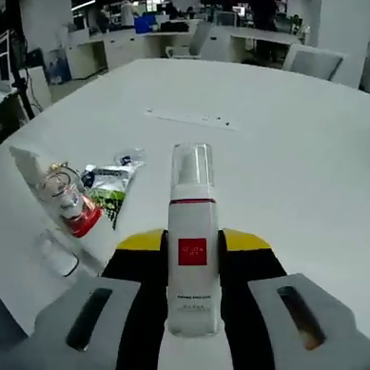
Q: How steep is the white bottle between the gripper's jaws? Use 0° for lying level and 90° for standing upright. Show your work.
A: Ends: upper (193, 144); lower (192, 336)
Axis, lower to upper (right, down, forward): (0.03, -0.93, 0.37)
Up: (-0.07, -0.65, -0.76)
Result: 19 degrees.
